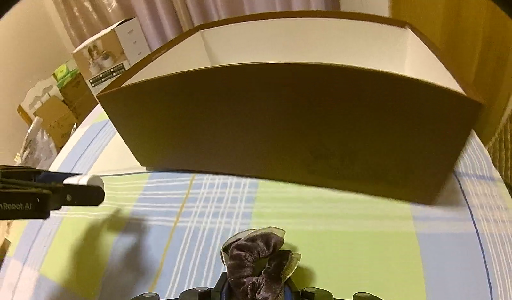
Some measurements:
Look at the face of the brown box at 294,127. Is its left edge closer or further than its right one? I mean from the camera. Further
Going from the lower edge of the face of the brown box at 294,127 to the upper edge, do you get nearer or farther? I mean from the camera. Nearer
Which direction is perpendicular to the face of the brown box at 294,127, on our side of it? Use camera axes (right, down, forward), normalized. x=-0.31, y=0.66, z=-0.68
